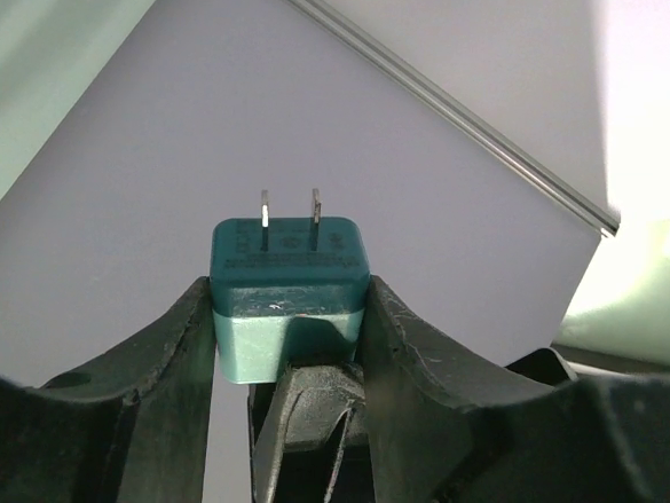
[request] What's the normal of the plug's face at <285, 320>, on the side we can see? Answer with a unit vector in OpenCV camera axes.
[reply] x=0.14, y=0.62, z=-0.77
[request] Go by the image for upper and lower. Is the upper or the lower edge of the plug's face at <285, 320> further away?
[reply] lower
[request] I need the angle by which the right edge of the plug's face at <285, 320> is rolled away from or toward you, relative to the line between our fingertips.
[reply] 4 degrees away
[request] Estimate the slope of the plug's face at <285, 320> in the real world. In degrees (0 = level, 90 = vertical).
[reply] 74 degrees
